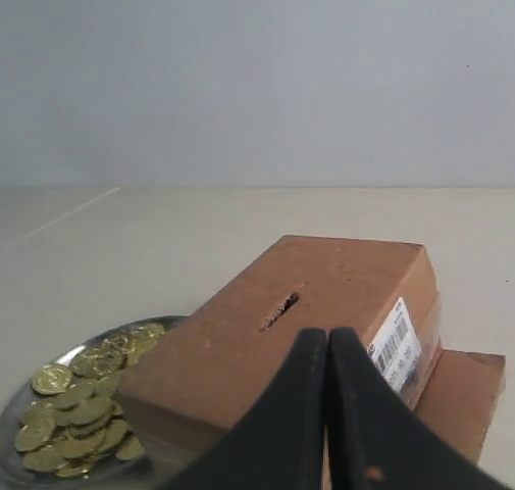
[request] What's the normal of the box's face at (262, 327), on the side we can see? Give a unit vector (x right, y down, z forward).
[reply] [-0.26, -0.87, -0.43]
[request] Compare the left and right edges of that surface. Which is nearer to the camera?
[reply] The right edge
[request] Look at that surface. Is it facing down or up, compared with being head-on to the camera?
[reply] Up
